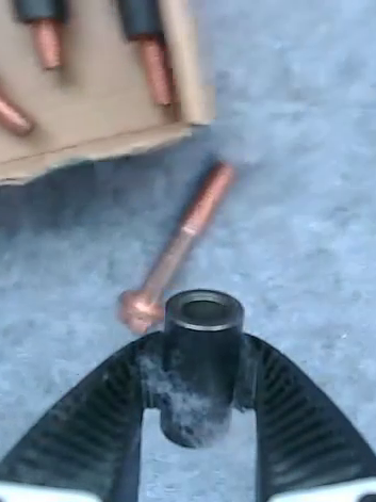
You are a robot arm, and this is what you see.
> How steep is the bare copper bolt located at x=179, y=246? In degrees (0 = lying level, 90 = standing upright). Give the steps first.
Ends: upper x=229, y=165; lower x=127, y=328
Axis, lower to upper (right, down, forward): (0.52, -0.82, -0.25)
Up: (-0.12, 0.33, -0.93)
Result: 6 degrees
